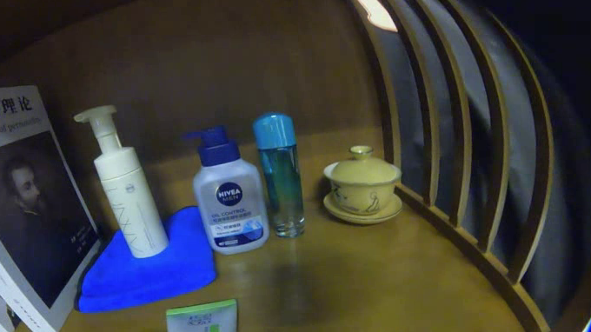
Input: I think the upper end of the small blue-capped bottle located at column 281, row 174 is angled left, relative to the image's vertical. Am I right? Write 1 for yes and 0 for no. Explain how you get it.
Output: Ends: upper column 268, row 112; lower column 289, row 237
Result: 1
